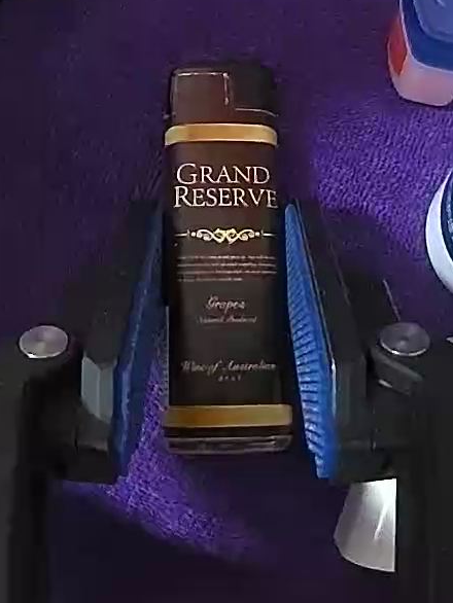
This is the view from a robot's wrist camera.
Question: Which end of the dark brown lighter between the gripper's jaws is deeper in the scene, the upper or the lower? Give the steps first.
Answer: Ends: upper column 226, row 62; lower column 222, row 453
Axis, lower to upper (right, down, forward): x=0.01, y=-0.99, z=0.12
Result: the upper end

